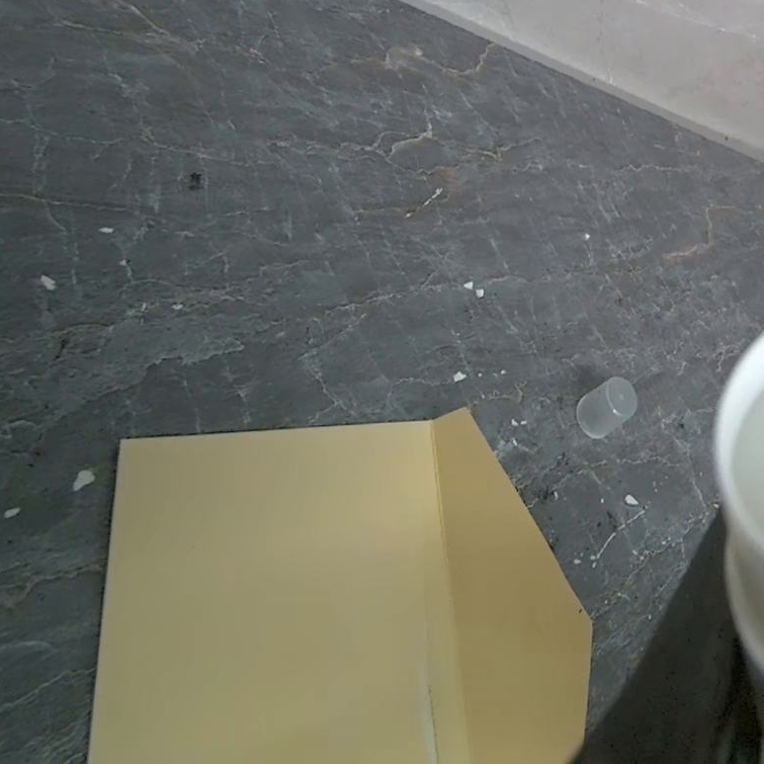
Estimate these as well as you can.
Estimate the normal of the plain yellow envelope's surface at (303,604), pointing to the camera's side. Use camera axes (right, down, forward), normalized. [0.48, -0.40, -0.78]
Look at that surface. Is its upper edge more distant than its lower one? yes
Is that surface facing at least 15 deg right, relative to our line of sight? yes
